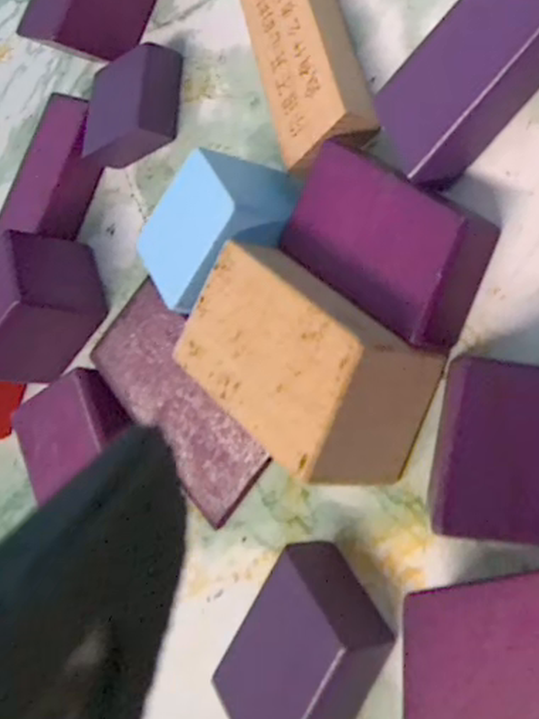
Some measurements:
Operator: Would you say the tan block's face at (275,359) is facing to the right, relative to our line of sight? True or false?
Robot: False.
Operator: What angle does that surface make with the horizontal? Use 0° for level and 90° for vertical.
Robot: 0 degrees.
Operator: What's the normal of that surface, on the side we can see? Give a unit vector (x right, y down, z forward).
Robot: x=-0.74, y=-0.14, z=-0.66
